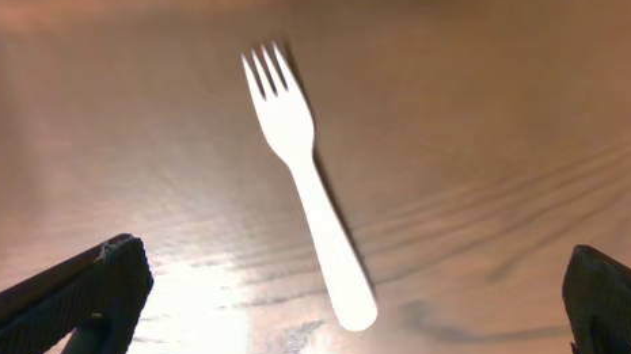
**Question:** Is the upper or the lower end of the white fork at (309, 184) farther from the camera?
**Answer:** lower

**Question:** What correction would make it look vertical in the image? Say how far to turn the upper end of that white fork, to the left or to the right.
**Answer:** turn it 20° right

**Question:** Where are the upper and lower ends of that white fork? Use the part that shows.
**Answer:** (258, 48) and (363, 329)

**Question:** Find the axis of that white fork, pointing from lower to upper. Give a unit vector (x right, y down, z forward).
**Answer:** (-0.34, -0.90, -0.26)

